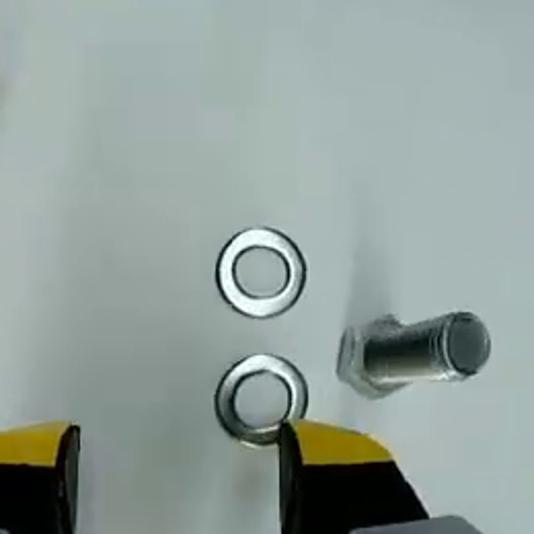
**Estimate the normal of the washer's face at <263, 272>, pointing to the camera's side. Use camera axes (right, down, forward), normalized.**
[0.17, -0.25, -0.95]

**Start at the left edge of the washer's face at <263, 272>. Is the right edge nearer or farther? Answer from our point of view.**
Farther

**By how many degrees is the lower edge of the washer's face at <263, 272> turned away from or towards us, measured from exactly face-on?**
14° towards us

